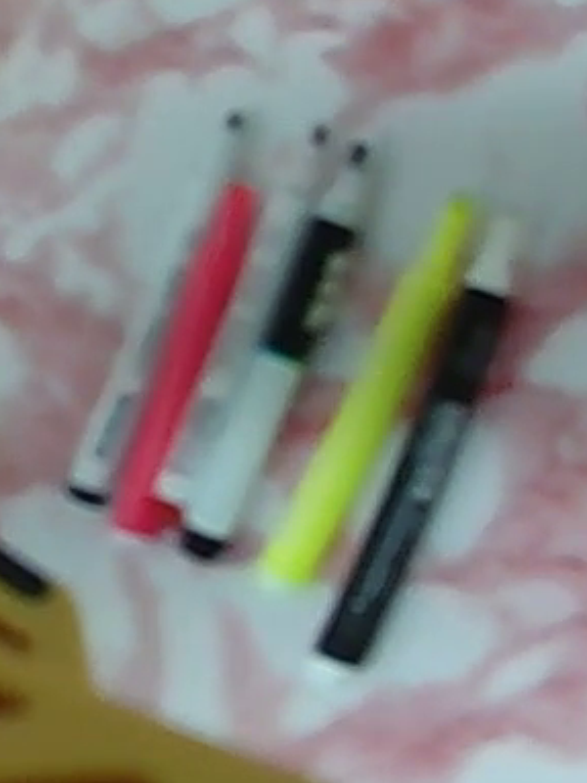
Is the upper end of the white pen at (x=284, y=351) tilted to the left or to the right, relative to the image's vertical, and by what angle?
23 deg right
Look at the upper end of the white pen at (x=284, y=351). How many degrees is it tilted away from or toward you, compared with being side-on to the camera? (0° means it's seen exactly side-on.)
5 deg away
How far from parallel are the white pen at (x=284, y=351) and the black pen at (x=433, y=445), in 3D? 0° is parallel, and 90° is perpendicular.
2 deg
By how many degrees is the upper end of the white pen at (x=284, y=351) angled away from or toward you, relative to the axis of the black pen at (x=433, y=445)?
1 deg away
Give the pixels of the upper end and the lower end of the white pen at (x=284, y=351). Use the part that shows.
(x=364, y=141) and (x=193, y=555)
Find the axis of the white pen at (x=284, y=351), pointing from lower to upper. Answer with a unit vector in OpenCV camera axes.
(0.38, -0.92, 0.06)
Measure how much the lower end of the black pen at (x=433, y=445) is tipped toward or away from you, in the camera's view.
3 deg toward
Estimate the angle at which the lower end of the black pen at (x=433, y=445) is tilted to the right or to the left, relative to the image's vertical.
21 deg left
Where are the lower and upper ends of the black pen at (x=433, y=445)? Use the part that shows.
(x=339, y=661) and (x=511, y=222)
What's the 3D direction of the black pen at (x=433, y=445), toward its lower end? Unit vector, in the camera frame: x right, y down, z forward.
(-0.36, 0.93, -0.05)
